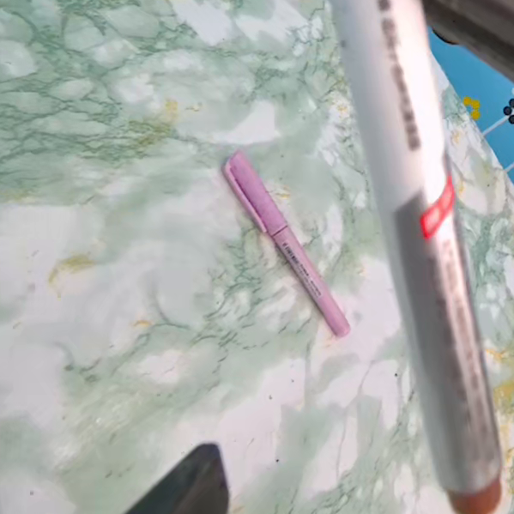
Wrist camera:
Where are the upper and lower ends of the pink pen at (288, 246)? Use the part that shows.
(228, 157) and (347, 333)
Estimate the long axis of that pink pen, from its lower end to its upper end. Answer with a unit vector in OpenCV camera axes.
[-0.58, -0.81, -0.04]
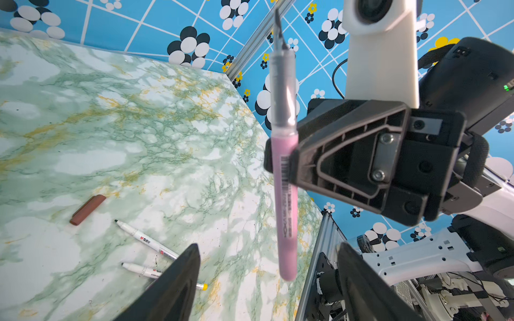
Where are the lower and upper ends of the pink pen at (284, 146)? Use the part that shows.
(288, 280) and (281, 9)
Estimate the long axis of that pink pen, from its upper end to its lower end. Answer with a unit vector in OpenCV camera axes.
[0.07, 0.94, 0.34]
